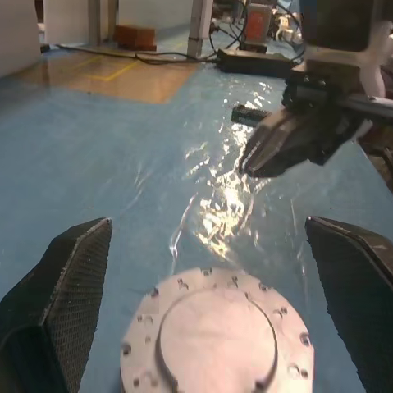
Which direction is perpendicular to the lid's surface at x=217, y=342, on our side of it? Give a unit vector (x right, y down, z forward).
(0.08, -0.80, -0.59)

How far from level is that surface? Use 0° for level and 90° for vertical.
5°

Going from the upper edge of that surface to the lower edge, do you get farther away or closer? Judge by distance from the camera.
closer

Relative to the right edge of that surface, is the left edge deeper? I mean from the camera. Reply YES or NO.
NO

